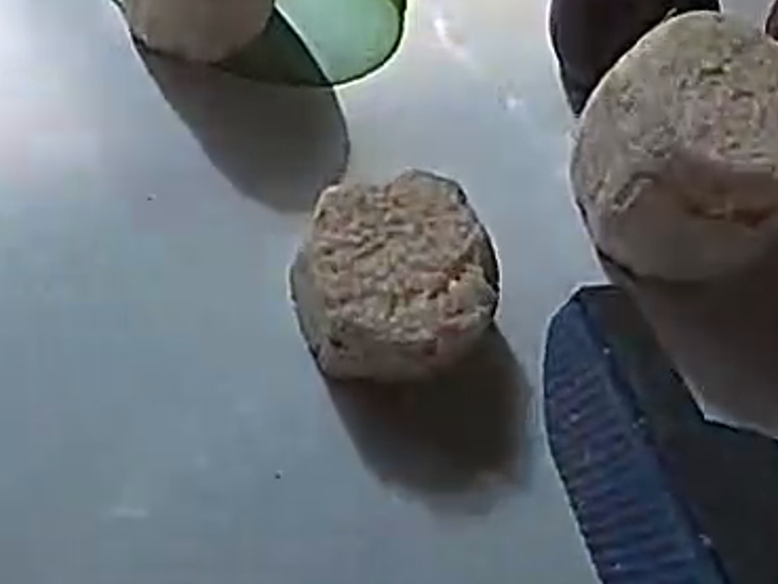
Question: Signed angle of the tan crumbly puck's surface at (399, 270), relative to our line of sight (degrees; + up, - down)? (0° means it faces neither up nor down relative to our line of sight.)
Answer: 30

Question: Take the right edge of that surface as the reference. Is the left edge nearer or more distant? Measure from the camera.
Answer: nearer

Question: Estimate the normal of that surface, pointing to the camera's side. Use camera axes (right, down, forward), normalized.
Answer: [0.16, -0.47, -0.87]

